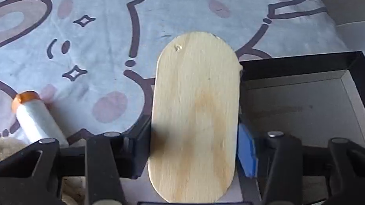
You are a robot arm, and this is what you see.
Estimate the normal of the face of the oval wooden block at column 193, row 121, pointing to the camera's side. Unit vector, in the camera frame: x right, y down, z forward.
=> [-0.03, -0.04, -1.00]
